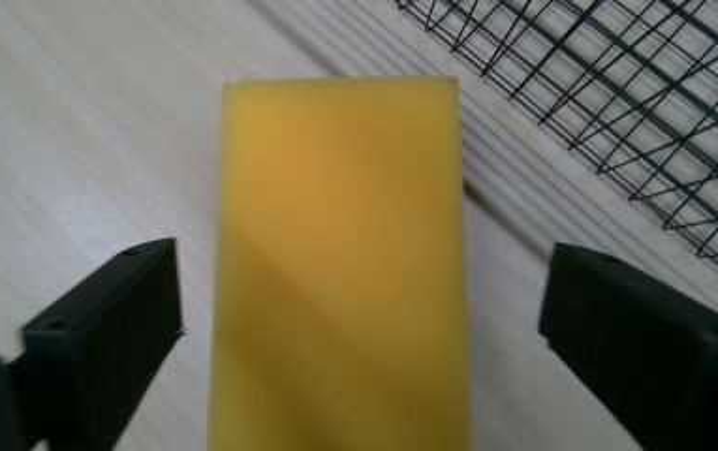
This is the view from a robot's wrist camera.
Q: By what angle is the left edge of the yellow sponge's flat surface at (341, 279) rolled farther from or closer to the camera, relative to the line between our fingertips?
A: farther by 4 deg
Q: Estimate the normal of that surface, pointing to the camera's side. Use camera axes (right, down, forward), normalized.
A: [0.03, -0.14, -0.99]
